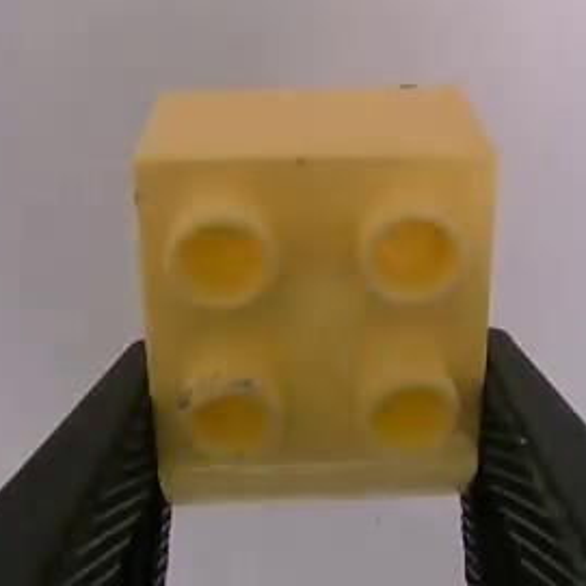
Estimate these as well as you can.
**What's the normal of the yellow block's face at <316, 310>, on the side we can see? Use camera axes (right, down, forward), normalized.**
[0.02, 0.44, -0.90]

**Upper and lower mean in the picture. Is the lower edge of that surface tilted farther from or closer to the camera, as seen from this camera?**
Farther from the camera

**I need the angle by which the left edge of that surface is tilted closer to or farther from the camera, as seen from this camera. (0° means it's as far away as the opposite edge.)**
Closer to the camera by 3 degrees

